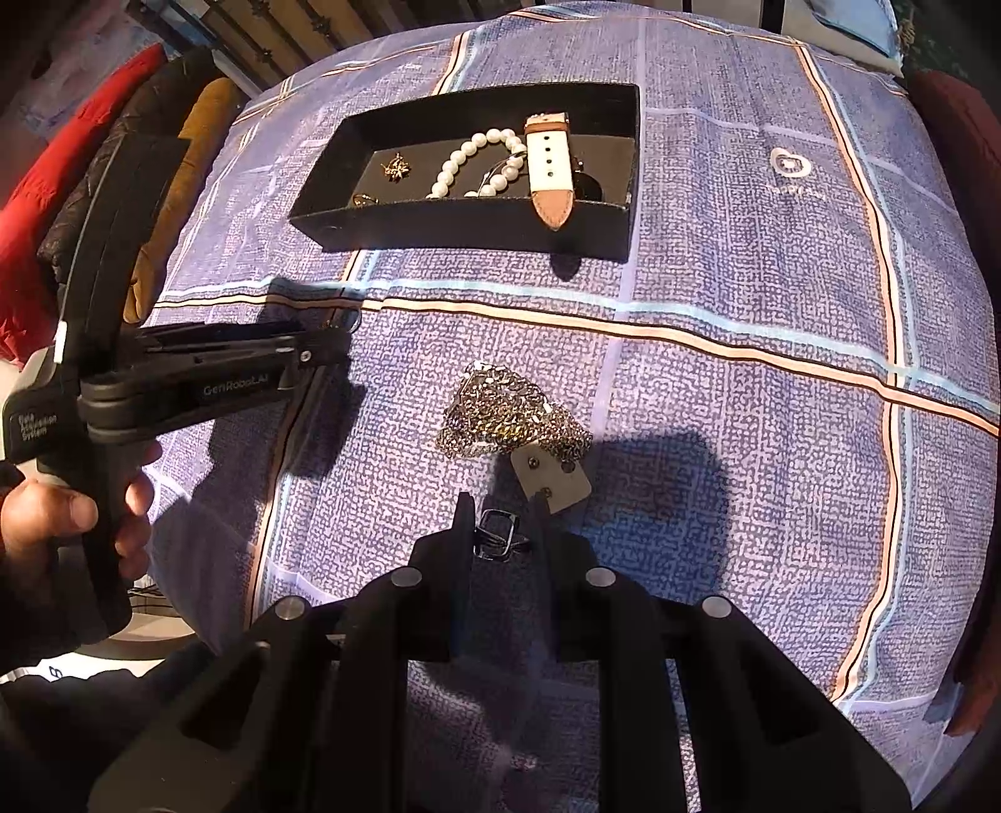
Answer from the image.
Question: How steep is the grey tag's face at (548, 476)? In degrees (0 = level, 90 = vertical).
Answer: 7 deg.

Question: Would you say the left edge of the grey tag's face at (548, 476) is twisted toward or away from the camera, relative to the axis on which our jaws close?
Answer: Away.

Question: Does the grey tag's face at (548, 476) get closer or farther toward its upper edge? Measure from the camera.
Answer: Farther.

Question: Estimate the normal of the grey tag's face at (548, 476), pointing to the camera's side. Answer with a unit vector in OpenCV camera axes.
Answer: (-0.17, -0.37, -0.91)

